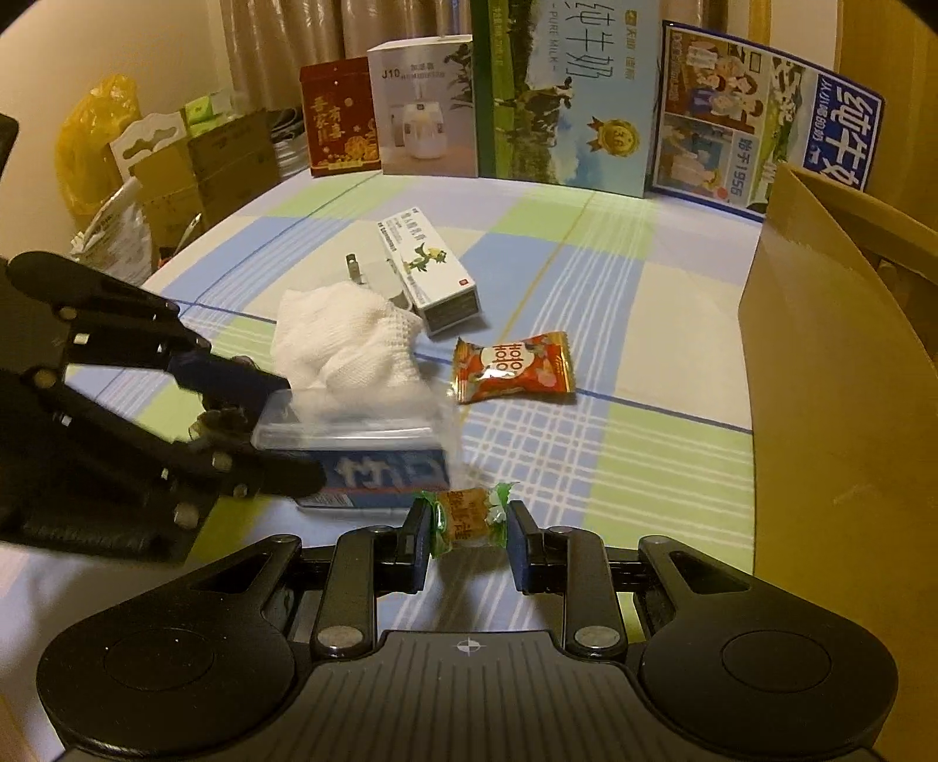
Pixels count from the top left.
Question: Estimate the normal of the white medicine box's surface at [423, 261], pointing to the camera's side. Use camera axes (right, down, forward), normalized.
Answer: [-0.19, -0.59, -0.78]

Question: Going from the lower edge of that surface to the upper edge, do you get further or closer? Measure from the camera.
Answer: Further.

